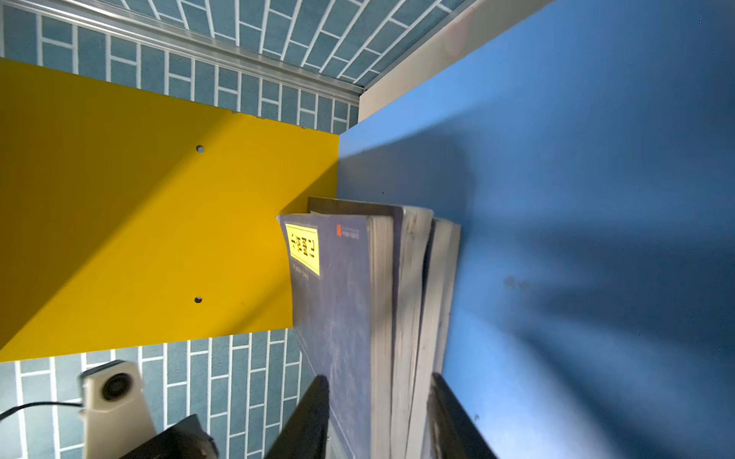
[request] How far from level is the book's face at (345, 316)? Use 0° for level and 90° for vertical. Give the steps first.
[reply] Normal (right, down, forward): x=-0.89, y=0.04, z=-0.45
Up: x=-0.89, y=-0.03, z=-0.45
Result: 4°
